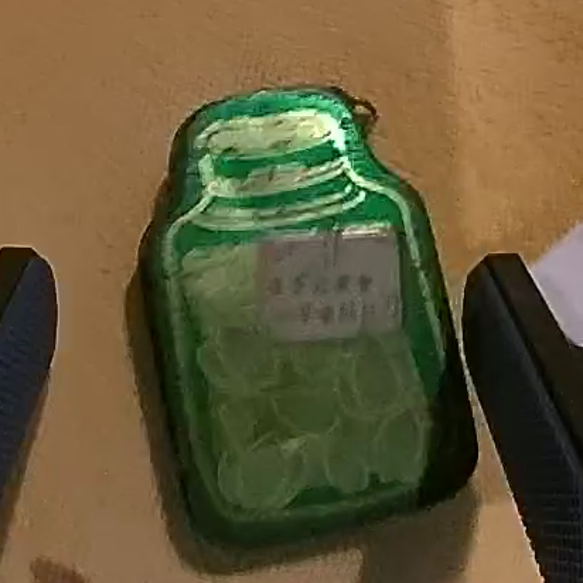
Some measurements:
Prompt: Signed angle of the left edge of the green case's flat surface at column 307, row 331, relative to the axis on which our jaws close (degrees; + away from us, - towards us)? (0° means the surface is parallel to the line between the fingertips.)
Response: -5

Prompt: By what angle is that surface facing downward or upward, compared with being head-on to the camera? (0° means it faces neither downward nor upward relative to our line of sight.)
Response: 2 degrees up

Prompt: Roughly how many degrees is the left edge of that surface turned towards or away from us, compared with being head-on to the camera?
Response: 9 degrees towards

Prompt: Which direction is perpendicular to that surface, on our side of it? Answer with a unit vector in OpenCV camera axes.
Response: (0.14, -0.08, -0.99)

